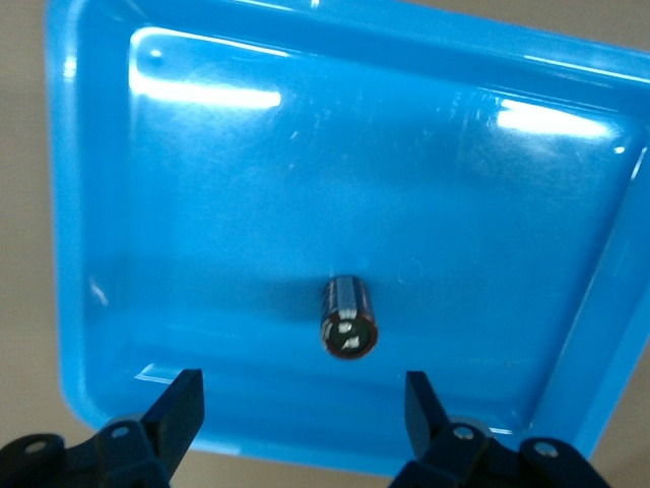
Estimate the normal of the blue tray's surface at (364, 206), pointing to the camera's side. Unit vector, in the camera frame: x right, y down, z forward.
x=0.00, y=0.30, z=-0.95
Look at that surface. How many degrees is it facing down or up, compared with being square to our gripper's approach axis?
13 deg down
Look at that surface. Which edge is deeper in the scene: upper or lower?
lower
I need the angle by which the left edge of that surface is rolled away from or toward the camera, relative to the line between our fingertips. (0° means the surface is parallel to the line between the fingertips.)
0 deg
